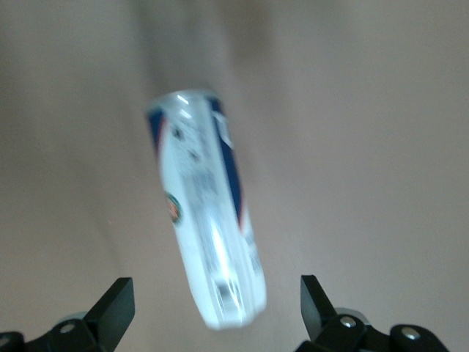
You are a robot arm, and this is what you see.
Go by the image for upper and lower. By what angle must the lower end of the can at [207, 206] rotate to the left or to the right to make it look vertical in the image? turn it 13 deg to the left
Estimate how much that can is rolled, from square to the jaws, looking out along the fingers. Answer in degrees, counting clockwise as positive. -12
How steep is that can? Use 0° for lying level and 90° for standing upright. 1 deg
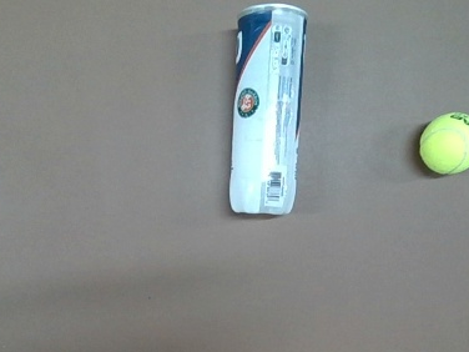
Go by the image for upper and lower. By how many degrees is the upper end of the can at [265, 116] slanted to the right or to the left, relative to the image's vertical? 3 deg to the right
